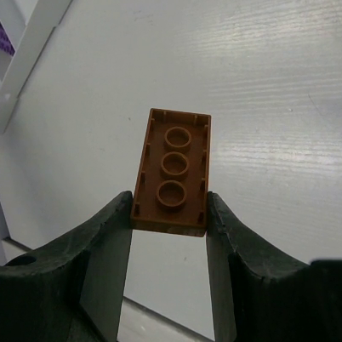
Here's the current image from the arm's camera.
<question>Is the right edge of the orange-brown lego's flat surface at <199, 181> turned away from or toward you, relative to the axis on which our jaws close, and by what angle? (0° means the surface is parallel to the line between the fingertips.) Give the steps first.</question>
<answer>Normal (right, down, forward): x=0.03, y=-0.51, z=-0.86
Line between the fingertips: x=1.00, y=0.00, z=-0.04
Result: 4° away</answer>
